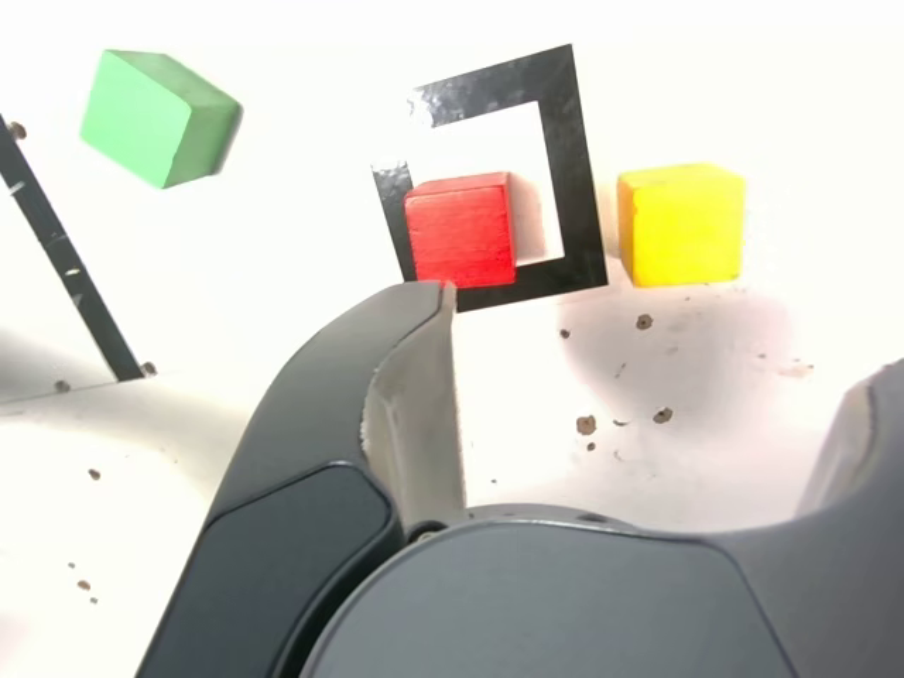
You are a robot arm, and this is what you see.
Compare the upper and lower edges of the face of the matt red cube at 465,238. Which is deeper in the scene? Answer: The lower edge
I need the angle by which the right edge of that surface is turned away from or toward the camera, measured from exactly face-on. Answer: Toward the camera by 6 degrees
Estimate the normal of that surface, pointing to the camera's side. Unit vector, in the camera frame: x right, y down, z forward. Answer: [-0.13, 0.44, -0.89]
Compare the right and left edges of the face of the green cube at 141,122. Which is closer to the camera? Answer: The right edge
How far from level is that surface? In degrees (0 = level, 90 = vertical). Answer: 1 degree
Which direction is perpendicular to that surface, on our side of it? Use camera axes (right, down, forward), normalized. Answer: [-0.12, 0.41, -0.90]
